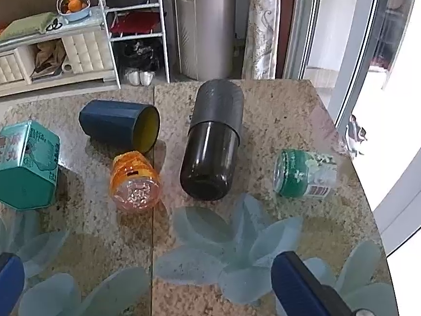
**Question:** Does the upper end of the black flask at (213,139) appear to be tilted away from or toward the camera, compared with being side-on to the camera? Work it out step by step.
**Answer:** Ends: upper (223,79); lower (201,200)
Axis, lower to upper (right, down, forward): (0.16, -0.86, 0.49)
Result: Away from the camera

